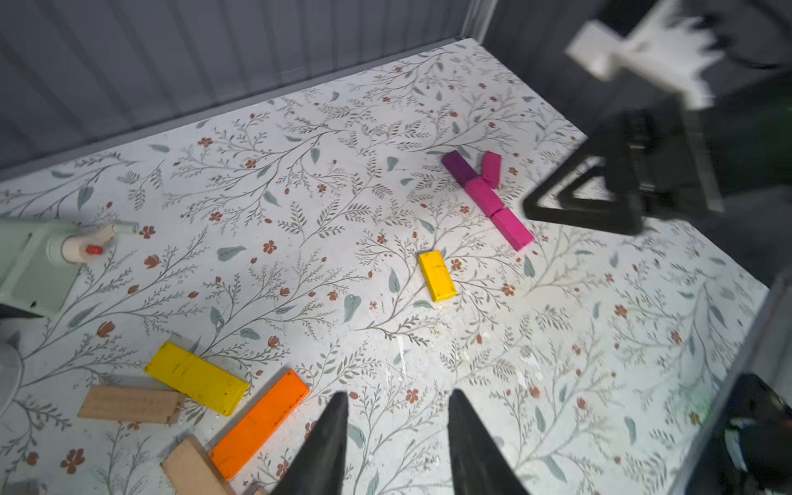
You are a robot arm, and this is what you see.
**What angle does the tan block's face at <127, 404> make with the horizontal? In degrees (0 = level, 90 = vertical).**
1°

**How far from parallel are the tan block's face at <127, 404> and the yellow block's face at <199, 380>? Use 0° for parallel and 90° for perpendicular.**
2°

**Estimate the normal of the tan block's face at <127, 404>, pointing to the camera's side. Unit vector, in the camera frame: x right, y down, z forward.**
(0.15, -0.45, -0.88)

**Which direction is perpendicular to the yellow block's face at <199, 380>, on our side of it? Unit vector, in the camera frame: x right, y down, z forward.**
(0.16, -0.47, -0.87)

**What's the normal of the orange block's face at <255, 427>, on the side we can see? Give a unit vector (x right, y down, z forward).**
(0.16, -0.47, -0.87)

